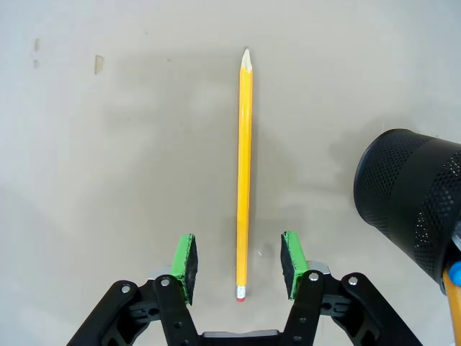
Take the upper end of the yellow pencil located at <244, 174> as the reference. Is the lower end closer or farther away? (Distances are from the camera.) farther away
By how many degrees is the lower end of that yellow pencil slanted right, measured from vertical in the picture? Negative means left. -2
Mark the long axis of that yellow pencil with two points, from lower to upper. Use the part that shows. <239, 301> and <246, 47>
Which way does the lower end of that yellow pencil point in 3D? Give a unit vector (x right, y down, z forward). [-0.01, 0.97, 0.25]
